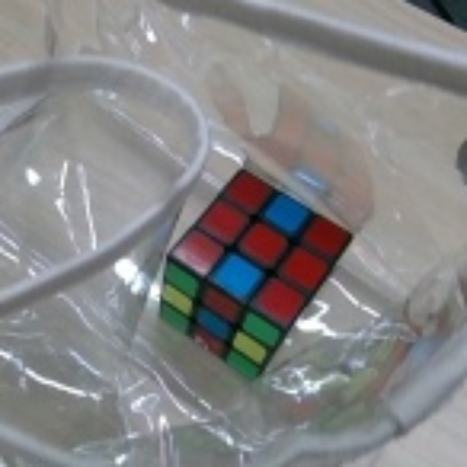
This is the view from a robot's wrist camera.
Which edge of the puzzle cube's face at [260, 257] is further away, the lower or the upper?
the upper edge
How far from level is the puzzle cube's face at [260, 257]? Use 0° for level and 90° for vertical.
0 deg
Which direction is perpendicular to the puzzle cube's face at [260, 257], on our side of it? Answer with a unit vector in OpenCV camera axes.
[0.16, -0.53, -0.83]
